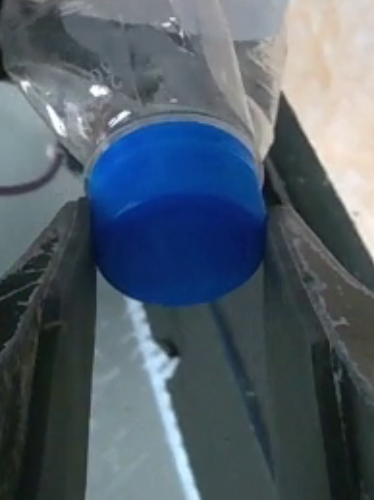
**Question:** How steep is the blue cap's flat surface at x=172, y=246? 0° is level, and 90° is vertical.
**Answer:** 69°

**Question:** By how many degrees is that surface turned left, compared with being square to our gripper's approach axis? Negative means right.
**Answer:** -5

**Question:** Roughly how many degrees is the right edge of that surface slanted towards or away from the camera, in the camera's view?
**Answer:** away from the camera by 3°

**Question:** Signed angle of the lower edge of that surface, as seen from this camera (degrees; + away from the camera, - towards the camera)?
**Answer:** 38

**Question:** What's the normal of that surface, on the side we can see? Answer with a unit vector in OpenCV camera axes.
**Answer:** [0.06, 0.62, -0.78]

